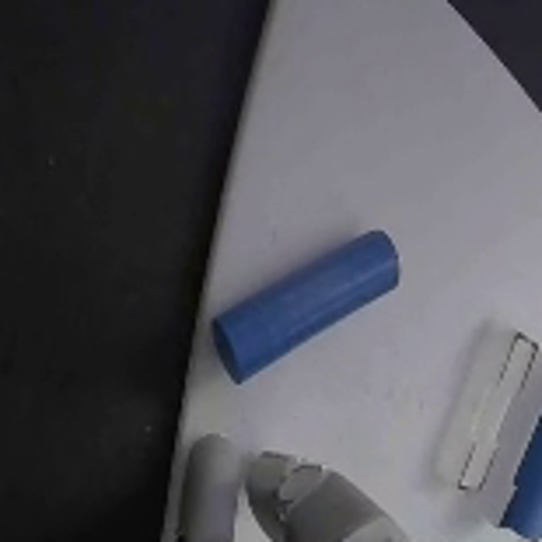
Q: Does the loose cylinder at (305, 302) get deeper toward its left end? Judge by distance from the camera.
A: no
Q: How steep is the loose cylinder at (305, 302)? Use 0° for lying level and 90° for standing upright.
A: 2°
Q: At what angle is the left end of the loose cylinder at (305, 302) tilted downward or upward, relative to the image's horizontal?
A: downward by 30°
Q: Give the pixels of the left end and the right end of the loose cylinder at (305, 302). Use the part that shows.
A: (218, 356) and (397, 253)
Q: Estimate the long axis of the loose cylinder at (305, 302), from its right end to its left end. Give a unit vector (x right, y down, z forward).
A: x=-0.83, y=0.37, z=-0.41
